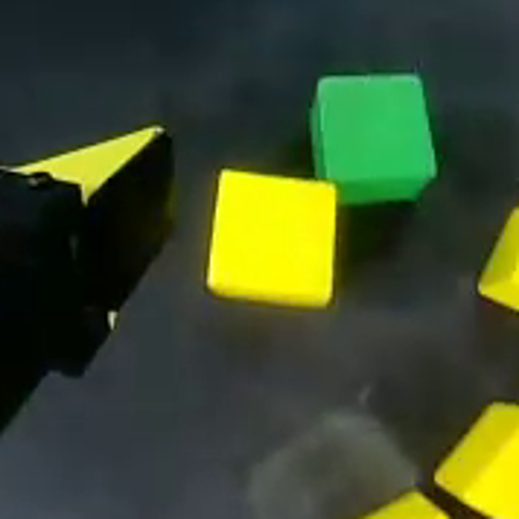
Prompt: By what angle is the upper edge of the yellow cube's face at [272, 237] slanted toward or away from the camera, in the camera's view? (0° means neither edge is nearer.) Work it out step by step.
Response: Normal (right, down, forward): x=-0.07, y=-0.15, z=-0.99
Result: Away by 11 degrees.

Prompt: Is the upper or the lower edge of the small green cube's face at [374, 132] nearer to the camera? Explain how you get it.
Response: Normal (right, down, forward): x=-0.05, y=-0.11, z=-0.99
Result: Lower.

